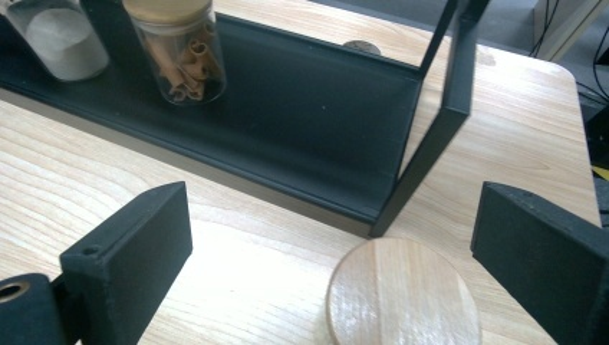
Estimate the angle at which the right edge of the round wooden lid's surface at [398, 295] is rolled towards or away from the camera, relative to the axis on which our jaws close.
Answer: 3 degrees away from the camera
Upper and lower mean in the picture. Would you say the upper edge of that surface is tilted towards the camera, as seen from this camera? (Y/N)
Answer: N
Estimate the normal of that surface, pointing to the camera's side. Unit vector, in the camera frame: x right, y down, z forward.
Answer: [0.05, -0.55, -0.84]
